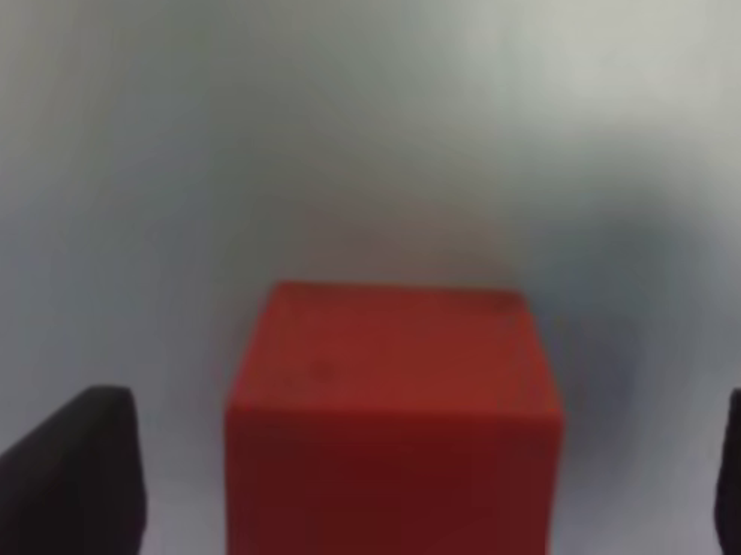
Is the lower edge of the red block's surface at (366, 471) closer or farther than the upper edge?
farther
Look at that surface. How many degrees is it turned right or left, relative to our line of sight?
1° right
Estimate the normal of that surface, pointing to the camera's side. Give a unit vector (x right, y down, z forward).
[0.01, 0.37, -0.93]
